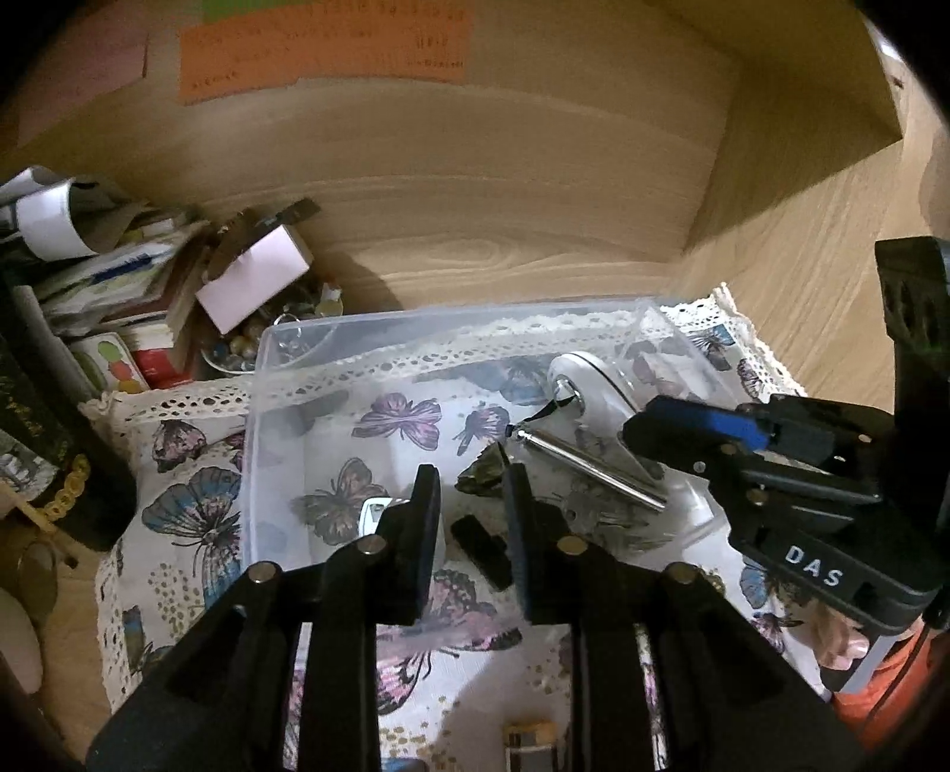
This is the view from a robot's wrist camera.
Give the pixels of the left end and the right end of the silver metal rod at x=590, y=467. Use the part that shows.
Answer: x=515, y=426 and x=665, y=506
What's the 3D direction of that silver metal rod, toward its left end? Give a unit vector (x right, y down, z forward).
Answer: x=-0.84, y=-0.45, z=0.31
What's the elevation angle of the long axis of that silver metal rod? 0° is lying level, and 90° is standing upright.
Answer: 1 degree
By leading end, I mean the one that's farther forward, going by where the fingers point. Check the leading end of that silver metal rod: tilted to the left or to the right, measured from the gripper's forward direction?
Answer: left
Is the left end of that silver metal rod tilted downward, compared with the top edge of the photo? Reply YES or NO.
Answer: NO
